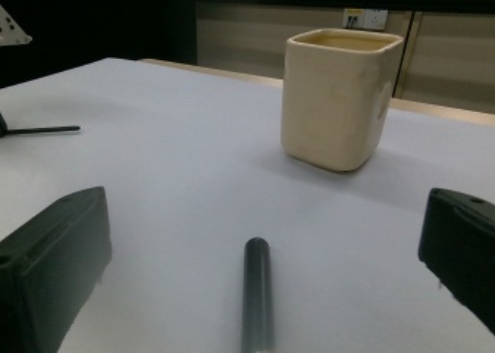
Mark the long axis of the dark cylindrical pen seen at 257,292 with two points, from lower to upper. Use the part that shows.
259,352 and 256,238

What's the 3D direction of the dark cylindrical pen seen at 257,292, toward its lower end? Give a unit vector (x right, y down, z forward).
(0.00, 0.57, -0.82)

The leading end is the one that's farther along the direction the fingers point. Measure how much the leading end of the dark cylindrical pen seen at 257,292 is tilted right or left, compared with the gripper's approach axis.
2° right.

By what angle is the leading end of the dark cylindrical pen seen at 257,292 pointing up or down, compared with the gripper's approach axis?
17° up.

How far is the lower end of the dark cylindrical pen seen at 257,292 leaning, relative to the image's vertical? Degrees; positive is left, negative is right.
-2

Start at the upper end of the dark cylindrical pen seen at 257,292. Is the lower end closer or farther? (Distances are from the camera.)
Closer.

